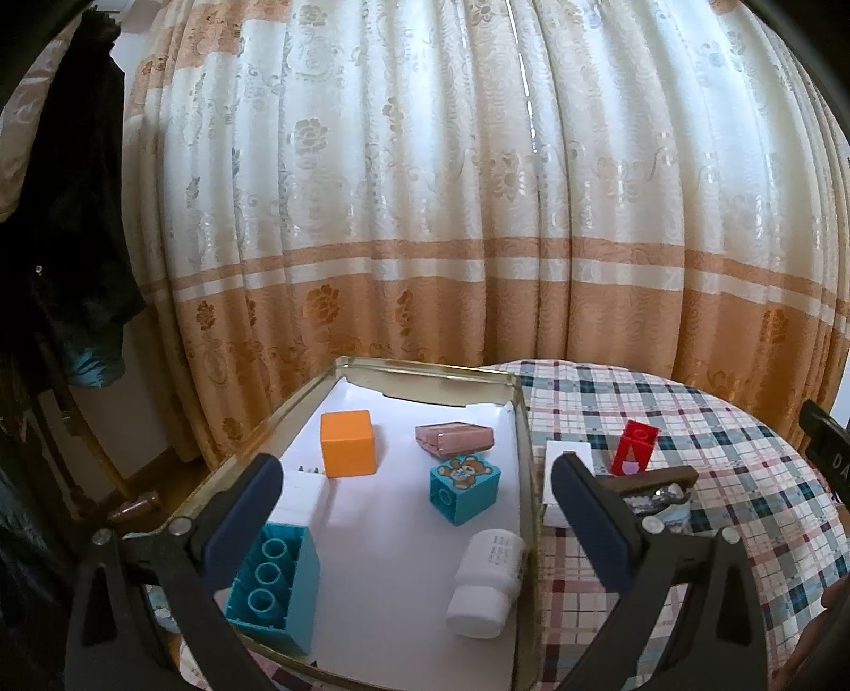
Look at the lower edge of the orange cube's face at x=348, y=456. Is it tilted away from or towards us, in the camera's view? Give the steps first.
Normal (right, down, forward): [0.25, 0.31, -0.92]
Result: Away from us

